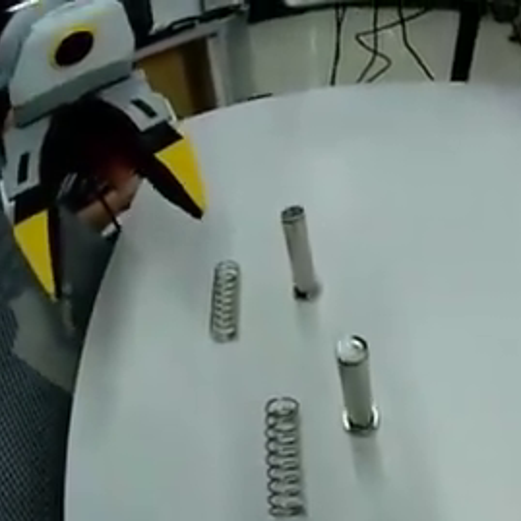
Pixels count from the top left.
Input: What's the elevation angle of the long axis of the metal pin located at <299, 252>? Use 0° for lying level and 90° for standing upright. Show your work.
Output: Ends: upper <291, 206>; lower <308, 299>
Axis, lower to upper (right, down, forward): x=-0.23, y=-0.71, z=-0.66
Up: x=-0.24, y=-0.74, z=-0.63
Result: 87°
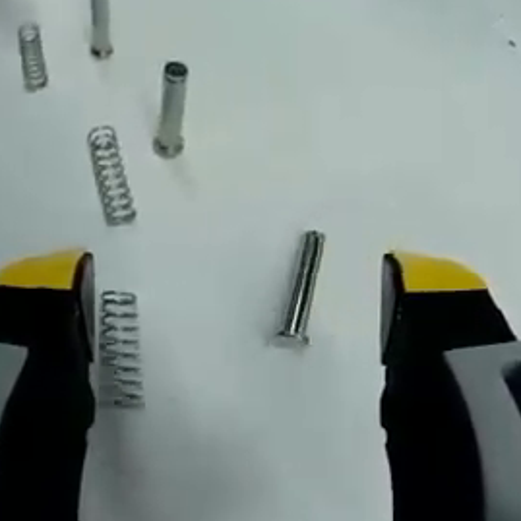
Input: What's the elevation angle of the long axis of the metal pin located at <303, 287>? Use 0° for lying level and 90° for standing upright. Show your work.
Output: Ends: lower <289, 343>; upper <315, 231>
Axis, upper to lower (right, down, forward): x=-0.24, y=0.87, z=-0.44
Up: x=0.24, y=-0.37, z=-0.90
Result: 1°
